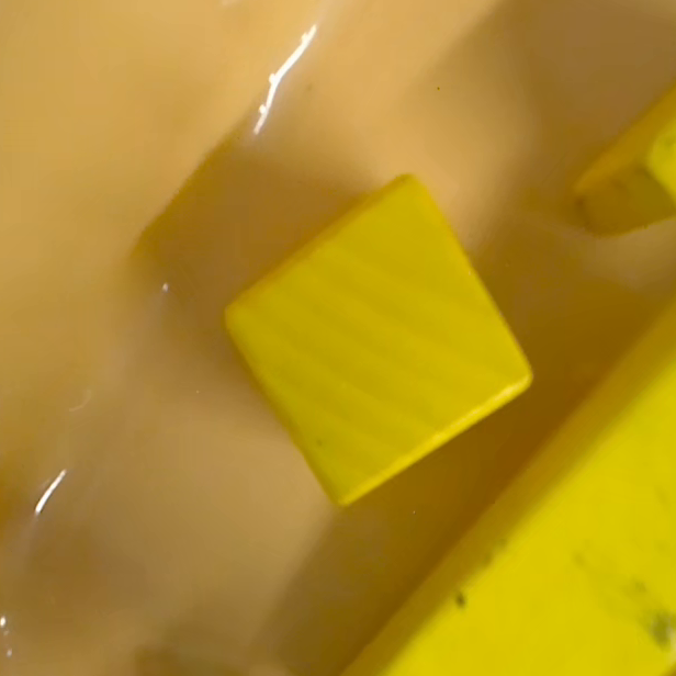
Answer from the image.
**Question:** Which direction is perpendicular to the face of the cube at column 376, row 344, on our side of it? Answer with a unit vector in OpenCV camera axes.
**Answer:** x=0.01, y=-0.05, z=-1.00

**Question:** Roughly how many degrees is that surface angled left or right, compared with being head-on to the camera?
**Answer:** 3 deg right

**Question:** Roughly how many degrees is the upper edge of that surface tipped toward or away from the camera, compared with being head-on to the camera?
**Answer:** 2 deg away from the camera

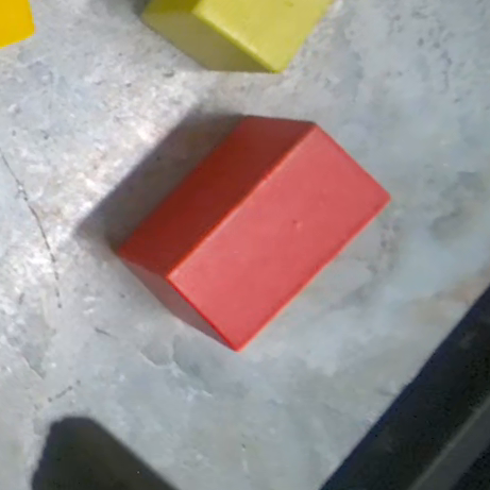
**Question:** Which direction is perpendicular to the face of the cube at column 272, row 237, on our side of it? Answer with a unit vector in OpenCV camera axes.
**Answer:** x=0.53, y=0.18, z=-0.83

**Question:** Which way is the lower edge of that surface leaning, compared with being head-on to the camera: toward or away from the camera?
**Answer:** away from the camera

